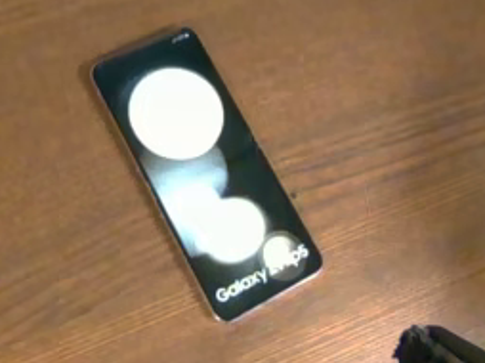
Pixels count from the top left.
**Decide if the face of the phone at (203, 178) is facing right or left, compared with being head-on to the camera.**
right

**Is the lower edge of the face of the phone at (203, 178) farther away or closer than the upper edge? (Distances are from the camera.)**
closer

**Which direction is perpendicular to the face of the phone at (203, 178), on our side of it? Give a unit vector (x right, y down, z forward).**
(0.29, -0.22, -0.93)

